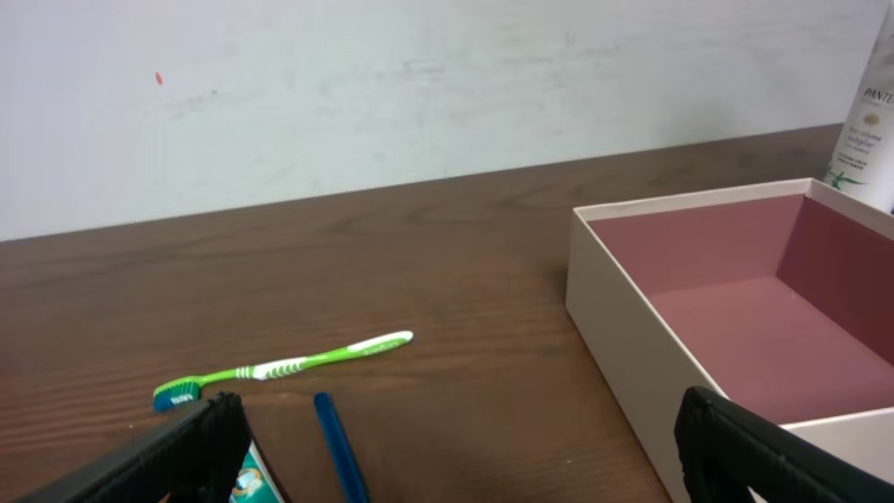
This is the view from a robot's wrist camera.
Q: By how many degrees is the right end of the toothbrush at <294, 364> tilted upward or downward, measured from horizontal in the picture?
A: 12 degrees upward
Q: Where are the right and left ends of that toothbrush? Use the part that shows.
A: <413, 338> and <152, 394>
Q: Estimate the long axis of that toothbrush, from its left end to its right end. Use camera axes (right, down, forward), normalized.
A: x=0.97, y=-0.18, z=0.18
